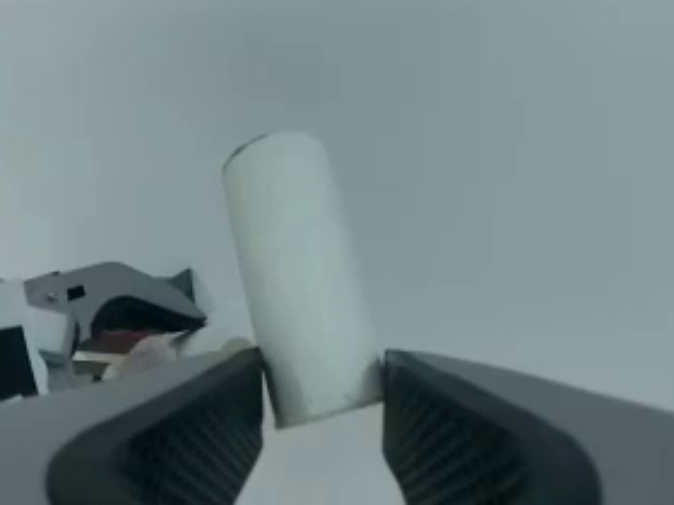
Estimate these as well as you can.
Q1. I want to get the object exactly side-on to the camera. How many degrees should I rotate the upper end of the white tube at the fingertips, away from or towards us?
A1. Turn it 7 deg towards us.

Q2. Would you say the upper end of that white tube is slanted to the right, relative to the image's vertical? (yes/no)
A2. No.

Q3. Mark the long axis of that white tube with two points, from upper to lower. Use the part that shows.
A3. (268, 134) and (335, 414)

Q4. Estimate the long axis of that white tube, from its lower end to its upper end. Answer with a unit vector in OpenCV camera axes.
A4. x=-0.25, y=-0.96, z=0.13

